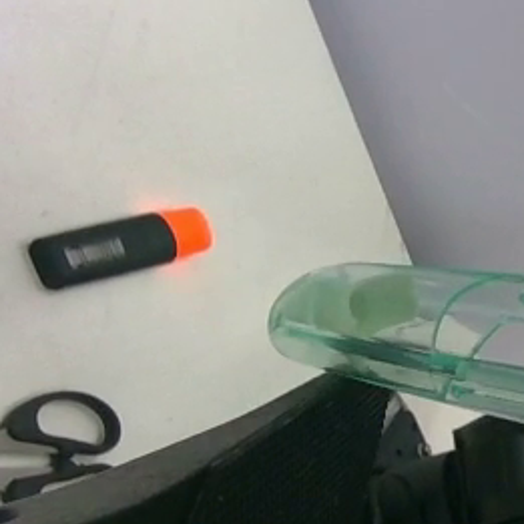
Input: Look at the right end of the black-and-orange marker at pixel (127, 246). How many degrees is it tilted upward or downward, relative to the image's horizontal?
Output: 14 degrees upward
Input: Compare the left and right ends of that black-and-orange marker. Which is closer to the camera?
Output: The left end
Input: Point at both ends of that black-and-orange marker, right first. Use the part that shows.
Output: (211, 226) and (33, 269)
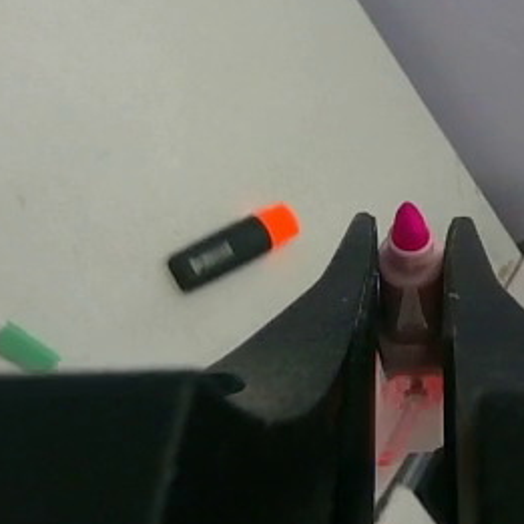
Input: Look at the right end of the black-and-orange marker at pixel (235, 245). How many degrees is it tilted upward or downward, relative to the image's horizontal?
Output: 27 degrees upward
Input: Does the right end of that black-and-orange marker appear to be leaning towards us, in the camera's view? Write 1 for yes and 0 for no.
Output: 0
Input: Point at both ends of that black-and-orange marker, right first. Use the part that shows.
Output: (294, 215) and (173, 277)
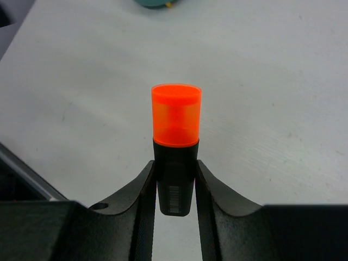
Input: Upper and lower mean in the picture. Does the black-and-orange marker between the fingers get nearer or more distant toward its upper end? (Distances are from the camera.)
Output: Nearer
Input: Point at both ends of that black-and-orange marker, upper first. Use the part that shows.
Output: (175, 83) and (175, 216)
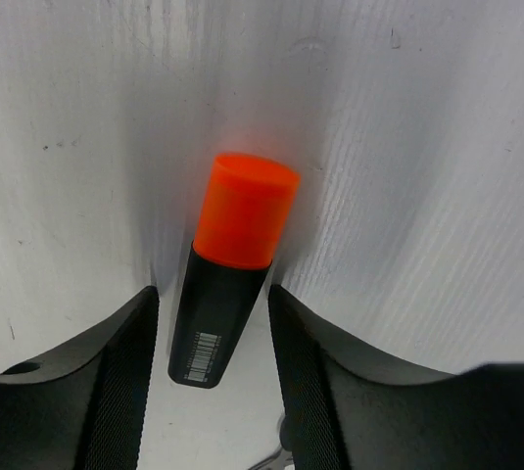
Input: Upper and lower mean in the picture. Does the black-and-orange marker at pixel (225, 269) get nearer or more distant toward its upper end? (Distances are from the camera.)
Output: Nearer
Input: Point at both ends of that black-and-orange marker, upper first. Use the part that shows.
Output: (258, 156) and (191, 386)
